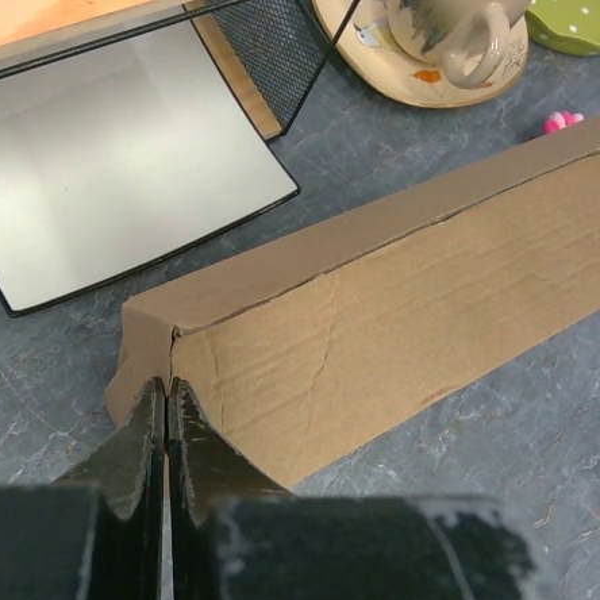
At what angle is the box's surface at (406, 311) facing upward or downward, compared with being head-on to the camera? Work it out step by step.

Normal (right, down, forward): x=0.47, y=-0.04, z=-0.88
Result: Upward by 2°.

